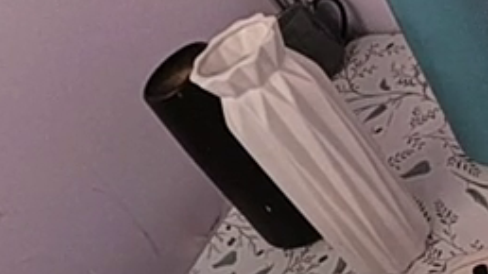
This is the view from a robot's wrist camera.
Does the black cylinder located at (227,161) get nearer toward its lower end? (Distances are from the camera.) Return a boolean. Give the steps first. Ends: lower (302,251); upper (150,71)
Axis, upper to lower (right, down, forward): [0.56, 0.70, 0.45]
Result: false
